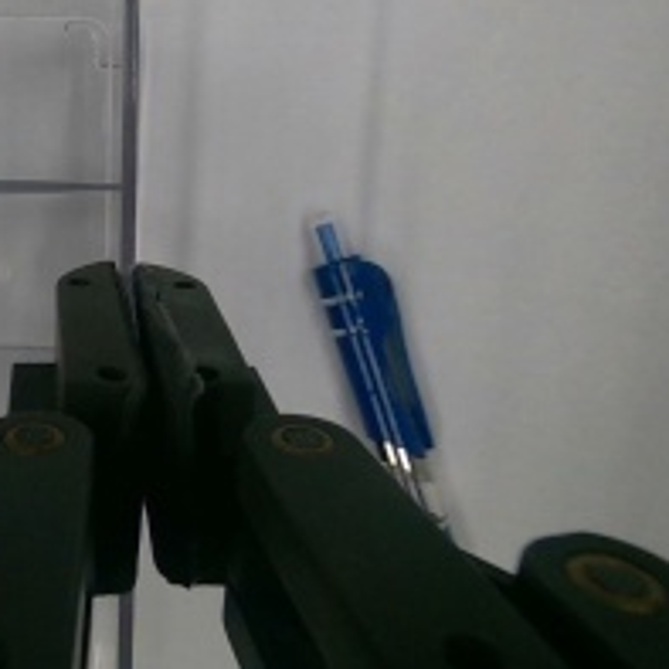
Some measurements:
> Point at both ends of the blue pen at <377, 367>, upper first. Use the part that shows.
<327, 218> and <431, 527>
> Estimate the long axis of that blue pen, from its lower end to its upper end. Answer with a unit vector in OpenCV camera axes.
[-0.30, -0.93, -0.21]
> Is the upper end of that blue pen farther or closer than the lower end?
Closer.
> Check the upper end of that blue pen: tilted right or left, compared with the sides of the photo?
Left.
